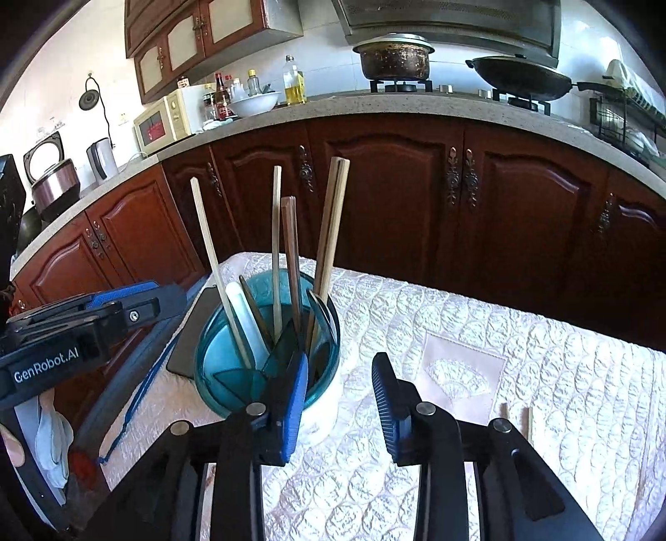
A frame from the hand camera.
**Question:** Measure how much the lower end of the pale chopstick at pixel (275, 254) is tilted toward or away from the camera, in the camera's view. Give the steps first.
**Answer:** Ends: lower (278, 342); upper (277, 165)
Axis, upper to lower (right, down, forward): x=-0.03, y=0.98, z=0.20
Result: Away from the camera by 9 deg

